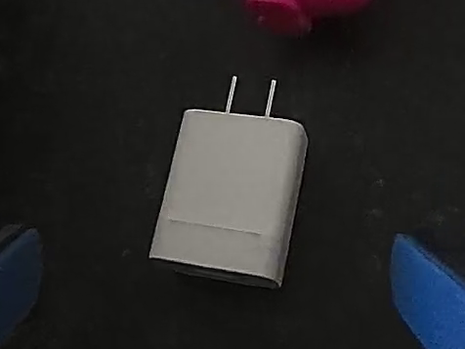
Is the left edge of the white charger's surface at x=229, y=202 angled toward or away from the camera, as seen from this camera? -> away
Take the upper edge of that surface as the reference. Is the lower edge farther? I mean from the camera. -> no
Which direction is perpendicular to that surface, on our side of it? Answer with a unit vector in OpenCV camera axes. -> [-0.20, -0.32, -0.93]
